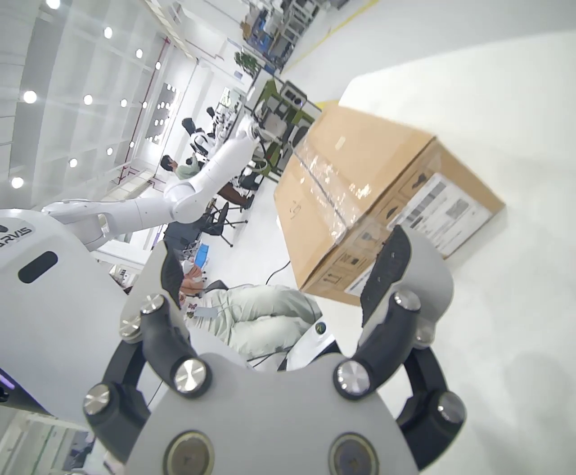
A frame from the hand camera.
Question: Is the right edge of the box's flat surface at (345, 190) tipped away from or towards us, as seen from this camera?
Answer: Towards.

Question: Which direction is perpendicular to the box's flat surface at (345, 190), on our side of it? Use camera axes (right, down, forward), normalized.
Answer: (-0.84, -0.34, -0.43)

